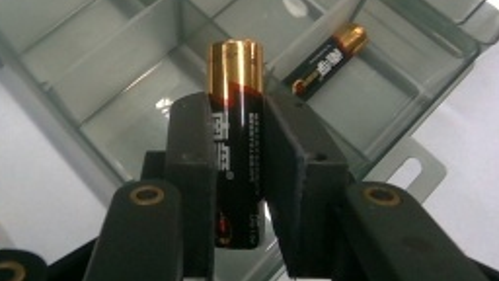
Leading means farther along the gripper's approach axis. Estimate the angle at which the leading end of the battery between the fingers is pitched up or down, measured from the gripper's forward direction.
Up by 62 degrees.
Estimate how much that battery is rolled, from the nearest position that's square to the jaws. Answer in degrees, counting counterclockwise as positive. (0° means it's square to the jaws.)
0
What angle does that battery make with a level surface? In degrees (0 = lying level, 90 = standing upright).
11 degrees.
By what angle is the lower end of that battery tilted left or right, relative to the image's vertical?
Right by 1 degree.
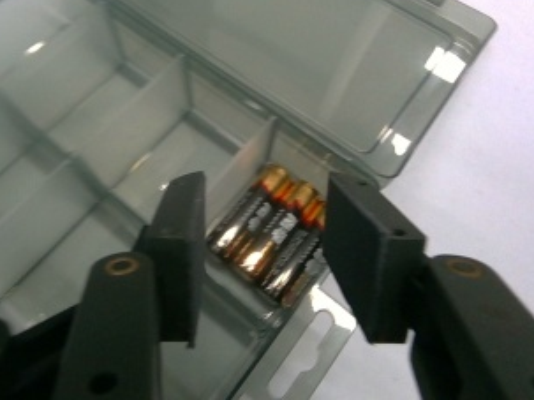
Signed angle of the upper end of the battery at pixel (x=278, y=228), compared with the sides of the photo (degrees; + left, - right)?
-38
